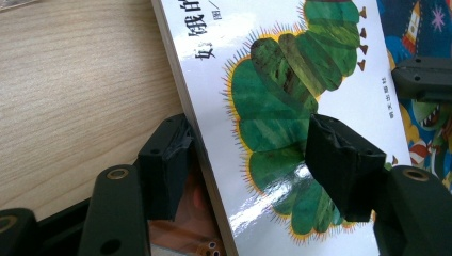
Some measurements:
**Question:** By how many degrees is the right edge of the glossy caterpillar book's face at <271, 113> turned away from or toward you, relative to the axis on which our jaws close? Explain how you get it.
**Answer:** Normal (right, down, forward): x=0.41, y=-0.06, z=-0.91
Line between the fingertips: x=1.00, y=0.00, z=0.00
Result: Away from me by 24°

